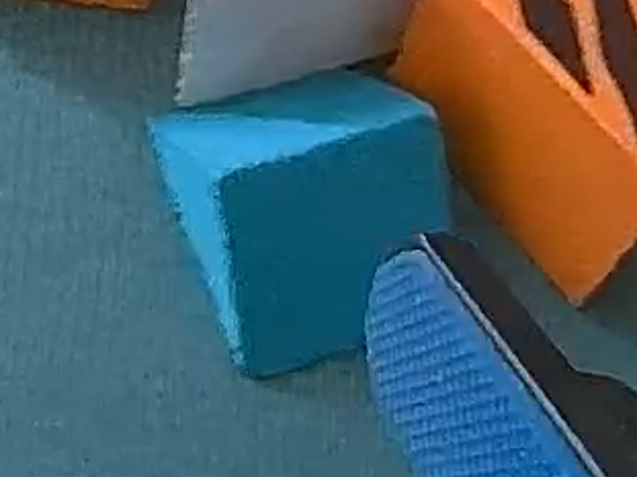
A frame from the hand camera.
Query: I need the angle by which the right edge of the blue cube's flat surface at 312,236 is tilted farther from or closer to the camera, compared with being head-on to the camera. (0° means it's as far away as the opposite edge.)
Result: farther by 22 deg
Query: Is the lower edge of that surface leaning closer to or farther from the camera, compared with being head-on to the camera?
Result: farther
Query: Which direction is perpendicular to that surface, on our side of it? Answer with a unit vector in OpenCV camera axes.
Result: (0.37, 0.28, -0.89)
